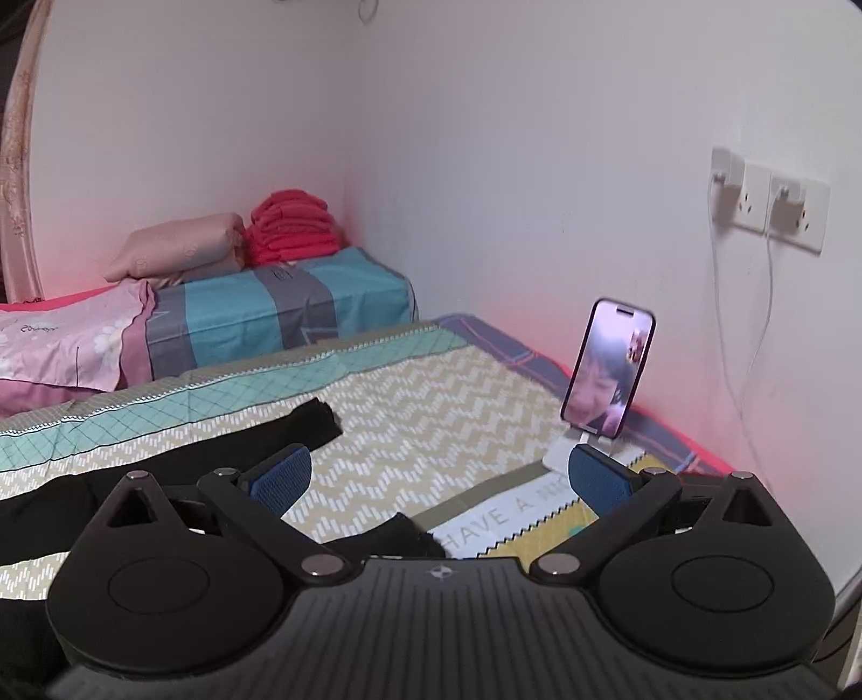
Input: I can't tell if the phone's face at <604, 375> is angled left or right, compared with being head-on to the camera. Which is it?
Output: Left
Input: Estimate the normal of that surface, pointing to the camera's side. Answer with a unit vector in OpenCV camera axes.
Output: (-0.67, -0.05, -0.74)
